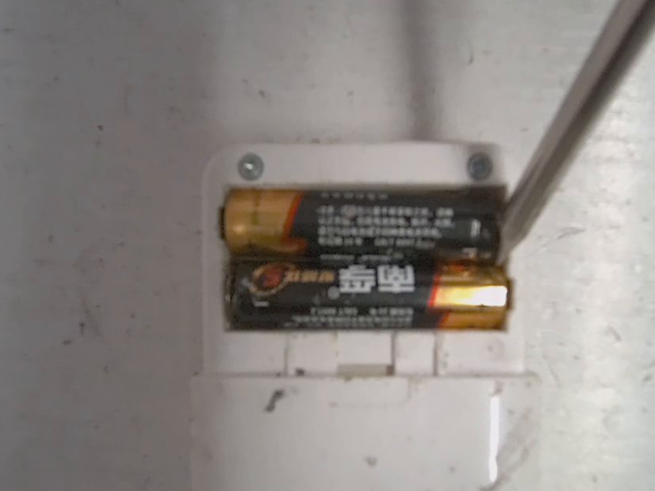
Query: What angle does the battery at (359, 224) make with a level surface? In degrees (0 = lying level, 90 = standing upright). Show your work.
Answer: Ends: right (501, 224); left (221, 223)
Axis, left to right (right, down, forward): x=1.00, y=-0.01, z=0.06
Up: x=-0.07, y=-0.04, z=-1.00
Result: 7°
